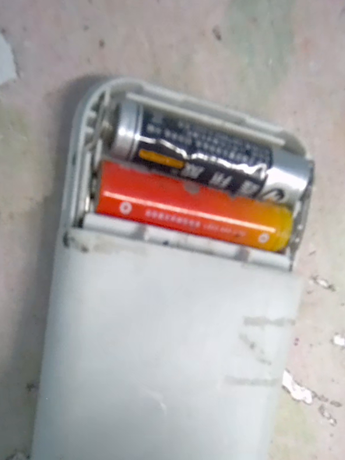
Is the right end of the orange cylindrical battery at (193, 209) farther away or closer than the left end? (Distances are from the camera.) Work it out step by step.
Ends: right (291, 235); left (98, 184)
Axis, left to right (right, down, forward): [0.94, 0.22, 0.26]
Result: farther away

